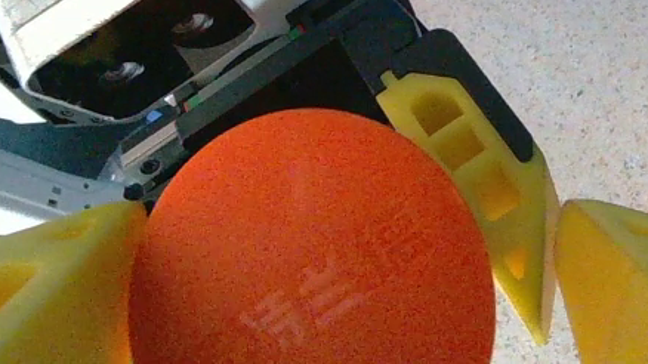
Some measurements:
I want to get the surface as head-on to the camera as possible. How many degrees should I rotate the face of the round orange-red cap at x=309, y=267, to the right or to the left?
Turn it right by 5 deg.
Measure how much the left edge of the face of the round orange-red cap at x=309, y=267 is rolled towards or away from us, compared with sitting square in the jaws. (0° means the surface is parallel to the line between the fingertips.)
Away by 1 deg.
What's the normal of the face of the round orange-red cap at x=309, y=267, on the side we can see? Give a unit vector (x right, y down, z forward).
(-0.06, -0.04, -1.00)
